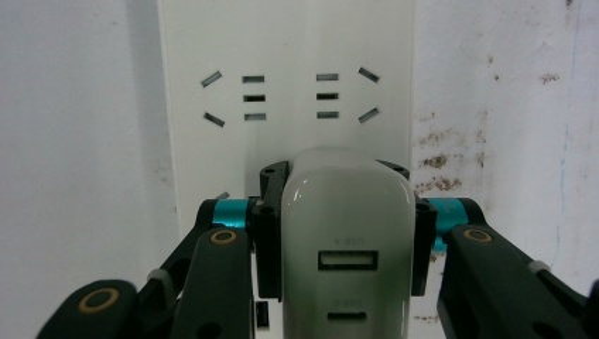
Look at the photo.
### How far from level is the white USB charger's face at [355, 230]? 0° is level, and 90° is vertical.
4 degrees

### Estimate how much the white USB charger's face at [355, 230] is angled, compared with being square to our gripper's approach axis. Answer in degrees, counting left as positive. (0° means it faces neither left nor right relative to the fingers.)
2

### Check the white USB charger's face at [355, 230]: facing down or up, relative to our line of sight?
down

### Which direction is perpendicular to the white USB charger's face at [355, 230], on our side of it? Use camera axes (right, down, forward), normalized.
(-0.03, 0.11, -0.99)

